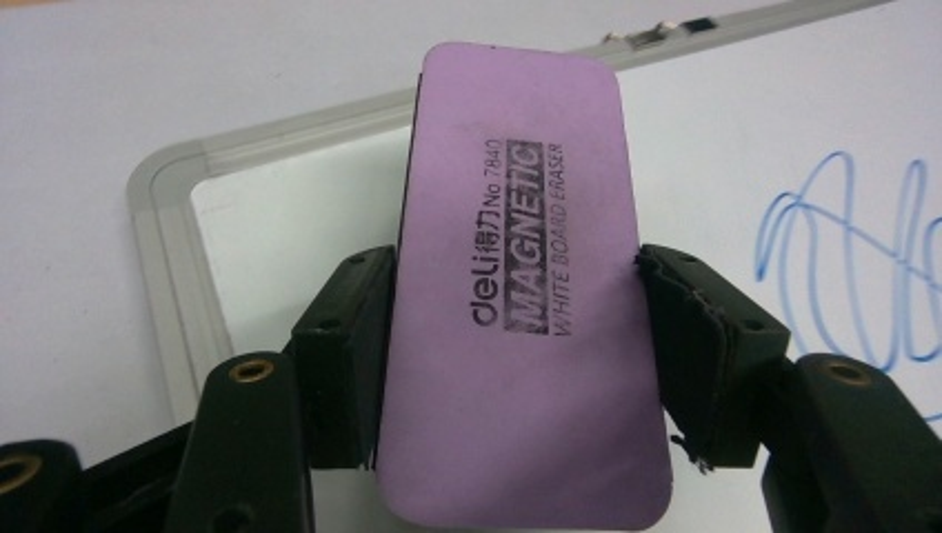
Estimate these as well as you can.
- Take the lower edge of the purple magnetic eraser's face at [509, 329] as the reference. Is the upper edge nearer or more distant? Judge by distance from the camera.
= More distant
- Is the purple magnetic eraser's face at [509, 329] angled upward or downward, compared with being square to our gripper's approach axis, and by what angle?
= Up by 42 degrees
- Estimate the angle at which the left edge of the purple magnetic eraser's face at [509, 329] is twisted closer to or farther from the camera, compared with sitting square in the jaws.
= Closer by 5 degrees
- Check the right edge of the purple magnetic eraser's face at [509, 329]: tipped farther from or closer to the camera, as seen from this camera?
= Farther
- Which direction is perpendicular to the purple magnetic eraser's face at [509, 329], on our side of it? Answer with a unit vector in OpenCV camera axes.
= x=0.08, y=-0.39, z=-0.92
